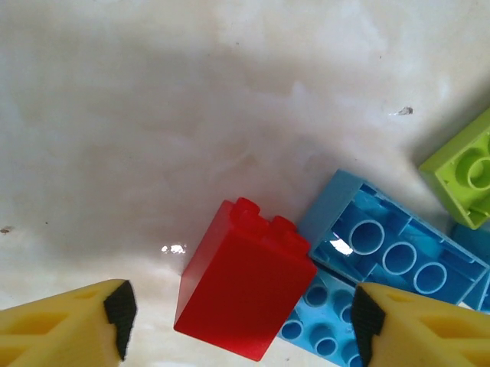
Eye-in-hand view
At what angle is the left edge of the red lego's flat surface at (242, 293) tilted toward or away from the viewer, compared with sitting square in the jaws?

toward by 5°

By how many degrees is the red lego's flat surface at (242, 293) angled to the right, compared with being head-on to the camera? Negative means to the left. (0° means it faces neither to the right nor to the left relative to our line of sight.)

6

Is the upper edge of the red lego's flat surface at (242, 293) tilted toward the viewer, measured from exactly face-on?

yes

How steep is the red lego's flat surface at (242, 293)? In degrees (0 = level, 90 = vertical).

2°

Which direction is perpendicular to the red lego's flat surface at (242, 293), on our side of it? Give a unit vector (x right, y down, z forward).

[0.09, 0.24, -0.97]

